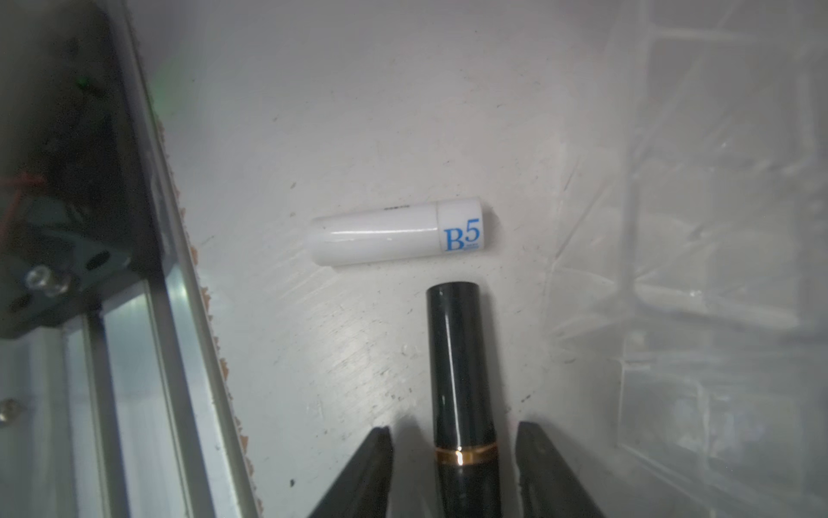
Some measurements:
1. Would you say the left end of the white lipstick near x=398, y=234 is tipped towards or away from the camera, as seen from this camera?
Away.
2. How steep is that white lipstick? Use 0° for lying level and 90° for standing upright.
2°.
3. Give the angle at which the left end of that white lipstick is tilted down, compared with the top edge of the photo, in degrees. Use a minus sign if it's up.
8
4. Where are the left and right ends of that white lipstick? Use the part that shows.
x=307, y=246 and x=484, y=222
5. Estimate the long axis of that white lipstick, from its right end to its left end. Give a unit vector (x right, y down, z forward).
x=-0.98, y=0.12, z=0.18
